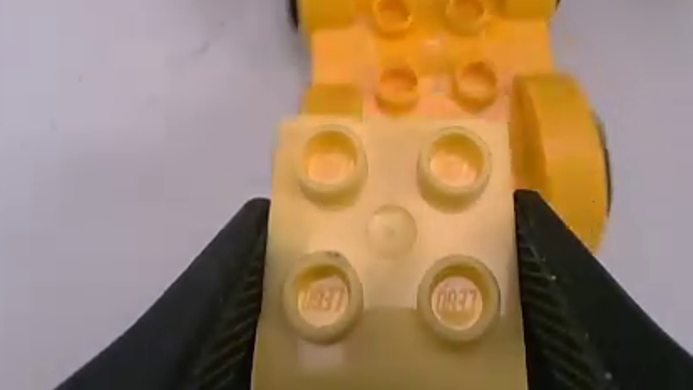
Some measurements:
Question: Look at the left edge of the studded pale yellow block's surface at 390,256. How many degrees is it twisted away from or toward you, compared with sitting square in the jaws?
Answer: 1 degree away

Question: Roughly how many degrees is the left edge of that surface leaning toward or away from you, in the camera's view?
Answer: 1 degree away

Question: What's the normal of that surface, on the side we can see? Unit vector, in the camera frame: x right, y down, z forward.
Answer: (-0.09, -0.22, -0.97)

